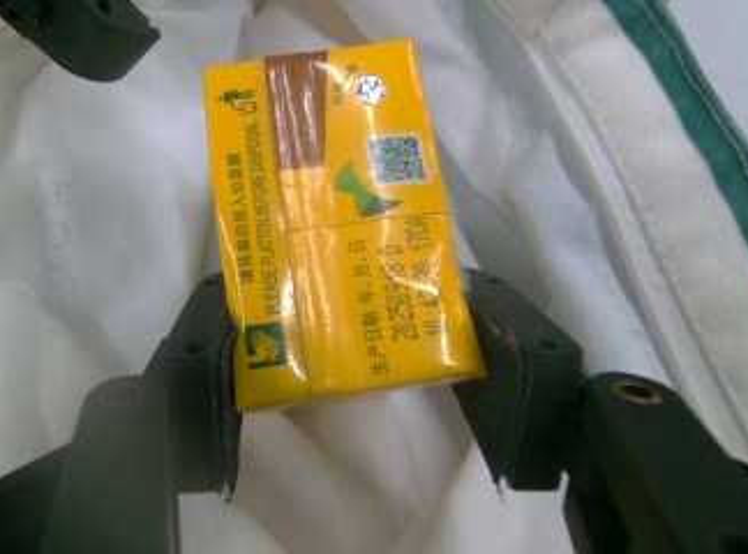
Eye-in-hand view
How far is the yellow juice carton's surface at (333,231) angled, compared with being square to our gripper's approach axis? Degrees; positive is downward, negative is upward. -26
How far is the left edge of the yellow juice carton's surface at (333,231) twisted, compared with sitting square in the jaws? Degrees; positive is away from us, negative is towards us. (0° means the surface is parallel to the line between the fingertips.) 2
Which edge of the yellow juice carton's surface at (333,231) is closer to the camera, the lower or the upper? the lower edge
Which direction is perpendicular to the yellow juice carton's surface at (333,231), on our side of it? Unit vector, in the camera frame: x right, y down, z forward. [0.11, -0.15, -0.98]
